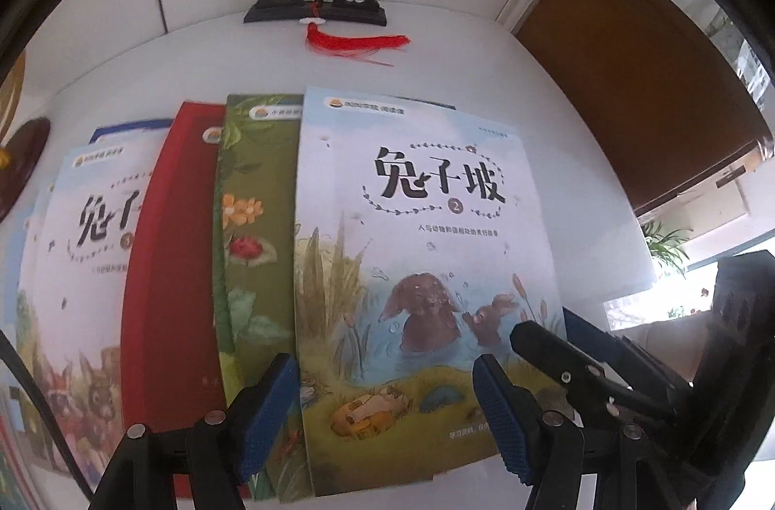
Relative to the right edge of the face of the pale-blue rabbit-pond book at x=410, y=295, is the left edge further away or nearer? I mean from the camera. nearer
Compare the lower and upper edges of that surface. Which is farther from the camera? upper
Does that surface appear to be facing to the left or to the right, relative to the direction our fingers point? right
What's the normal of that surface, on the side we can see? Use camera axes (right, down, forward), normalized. x=0.30, y=-0.32, z=-0.90
